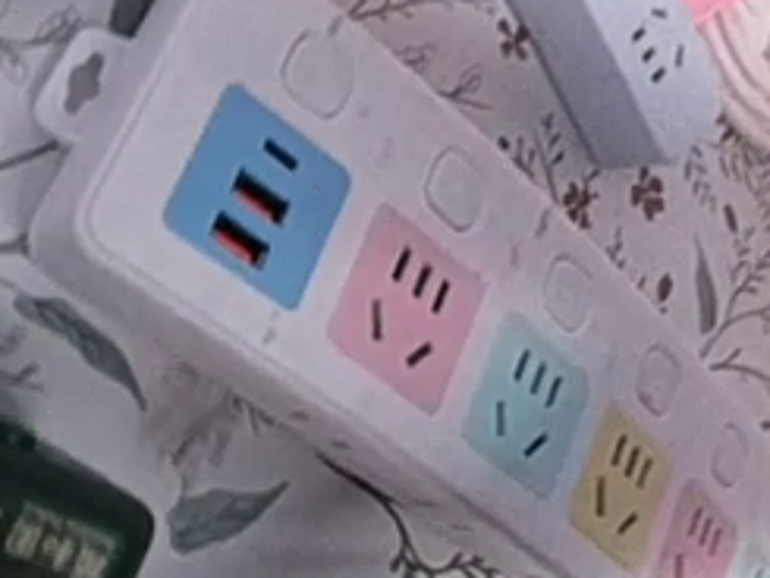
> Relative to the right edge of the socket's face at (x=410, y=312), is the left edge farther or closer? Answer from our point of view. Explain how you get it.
Normal (right, down, forward): (0.63, -0.08, -0.77)
Result: Closer.
